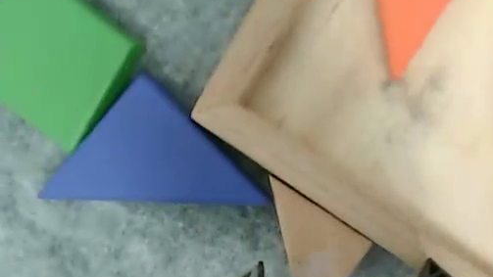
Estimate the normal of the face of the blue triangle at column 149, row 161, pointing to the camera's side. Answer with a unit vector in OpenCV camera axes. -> x=-0.22, y=0.05, z=-0.97
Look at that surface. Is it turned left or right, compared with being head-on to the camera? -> Left.
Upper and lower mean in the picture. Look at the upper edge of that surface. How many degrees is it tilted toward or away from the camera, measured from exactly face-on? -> Toward by 7 degrees.
